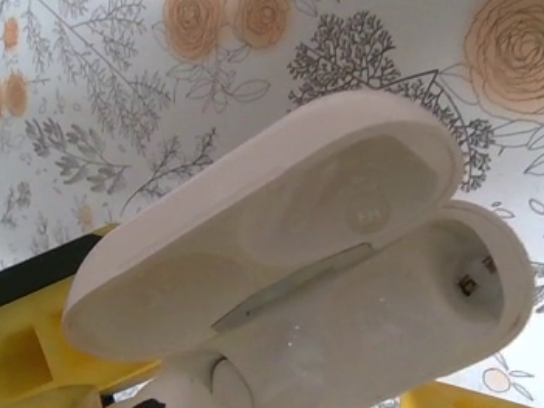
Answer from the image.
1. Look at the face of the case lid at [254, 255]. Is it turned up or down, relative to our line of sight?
down
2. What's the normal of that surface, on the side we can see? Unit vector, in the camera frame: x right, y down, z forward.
(0.16, 0.71, -0.69)
